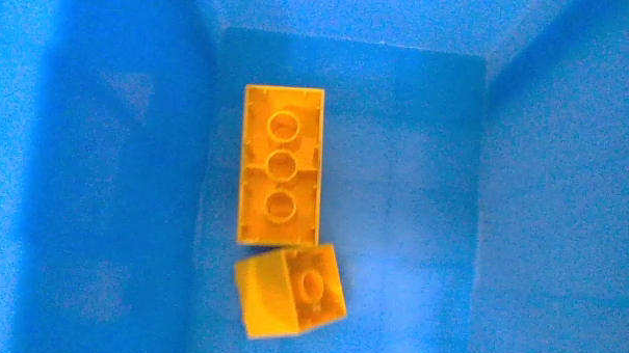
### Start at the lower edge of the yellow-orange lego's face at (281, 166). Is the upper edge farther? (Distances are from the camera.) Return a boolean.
True

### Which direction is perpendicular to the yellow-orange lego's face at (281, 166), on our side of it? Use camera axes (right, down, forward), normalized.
(0.03, -0.25, -0.97)

